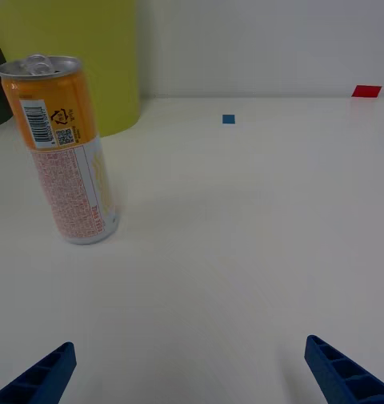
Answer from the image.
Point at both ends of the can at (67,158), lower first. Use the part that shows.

(95,242) and (33,55)

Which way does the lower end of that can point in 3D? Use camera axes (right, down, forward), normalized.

(0.02, 0.80, 0.59)

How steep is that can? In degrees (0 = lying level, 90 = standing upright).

87°

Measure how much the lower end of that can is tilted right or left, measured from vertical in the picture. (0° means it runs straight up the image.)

18° right

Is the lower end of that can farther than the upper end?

Yes

